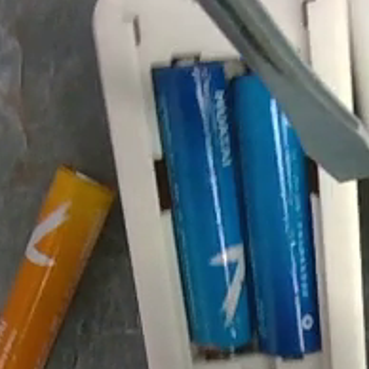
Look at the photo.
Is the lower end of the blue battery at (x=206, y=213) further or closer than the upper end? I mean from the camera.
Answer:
Further
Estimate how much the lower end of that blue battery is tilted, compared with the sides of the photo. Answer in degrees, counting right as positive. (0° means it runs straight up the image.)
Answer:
6
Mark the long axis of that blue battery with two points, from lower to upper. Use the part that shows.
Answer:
(x=220, y=351) and (x=190, y=63)
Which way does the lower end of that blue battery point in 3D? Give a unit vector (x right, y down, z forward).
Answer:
(0.10, 0.99, 0.10)
